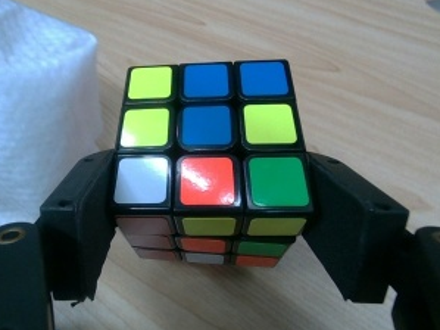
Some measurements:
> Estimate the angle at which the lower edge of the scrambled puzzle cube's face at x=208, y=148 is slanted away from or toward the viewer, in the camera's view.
toward by 33 deg
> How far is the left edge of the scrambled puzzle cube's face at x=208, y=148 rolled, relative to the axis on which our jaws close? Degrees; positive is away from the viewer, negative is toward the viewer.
6
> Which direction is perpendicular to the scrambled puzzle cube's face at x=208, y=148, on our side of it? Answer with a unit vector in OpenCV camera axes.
[0.02, -0.50, -0.87]
